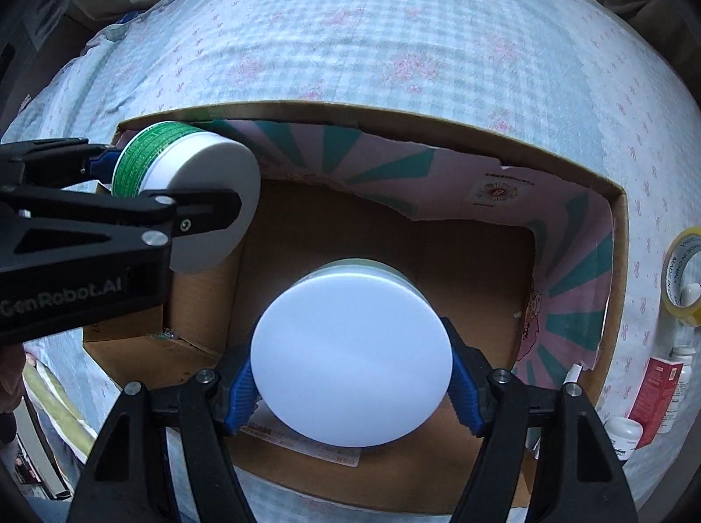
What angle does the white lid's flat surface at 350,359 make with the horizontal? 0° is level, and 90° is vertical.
9 degrees.
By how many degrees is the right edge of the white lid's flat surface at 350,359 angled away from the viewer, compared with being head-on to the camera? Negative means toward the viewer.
-2
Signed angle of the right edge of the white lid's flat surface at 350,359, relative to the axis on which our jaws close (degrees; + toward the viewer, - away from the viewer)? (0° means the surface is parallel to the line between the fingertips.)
2
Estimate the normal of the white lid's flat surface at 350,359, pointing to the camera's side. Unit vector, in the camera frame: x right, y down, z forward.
(-0.03, 0.02, -1.00)
